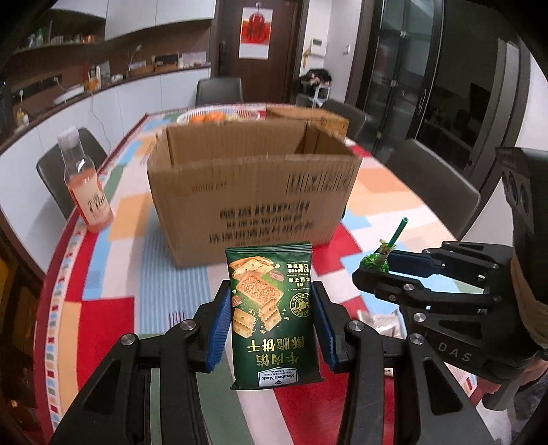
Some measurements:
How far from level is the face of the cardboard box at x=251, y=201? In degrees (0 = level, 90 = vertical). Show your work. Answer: Normal (right, down, forward): x=0.28, y=0.68, z=-0.68
Up: x=0.10, y=-0.73, z=-0.68
Result: 90 degrees
